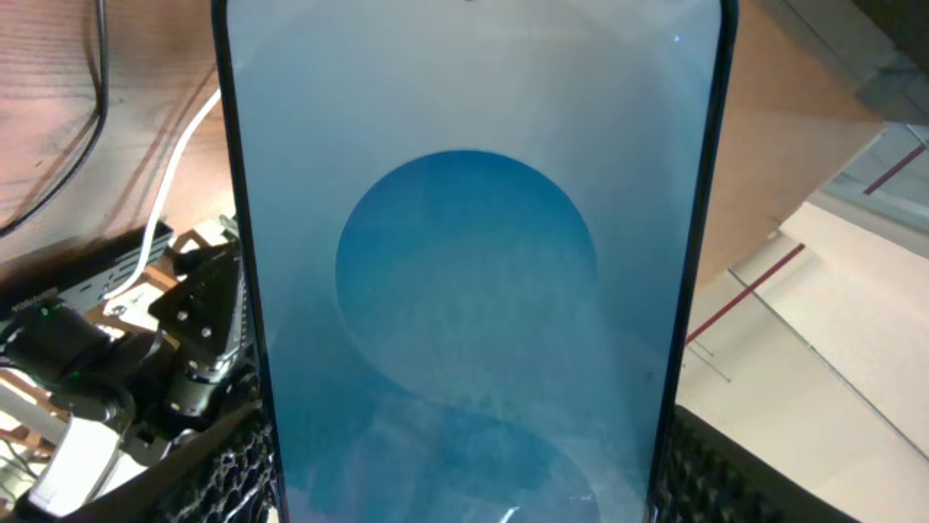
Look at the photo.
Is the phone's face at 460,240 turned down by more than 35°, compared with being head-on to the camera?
No
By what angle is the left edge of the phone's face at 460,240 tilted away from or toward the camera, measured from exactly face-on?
1° away from the camera
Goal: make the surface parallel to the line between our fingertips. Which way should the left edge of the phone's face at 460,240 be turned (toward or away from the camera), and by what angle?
0°
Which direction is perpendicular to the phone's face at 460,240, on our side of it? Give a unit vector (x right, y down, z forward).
x=-0.02, y=0.28, z=-0.96
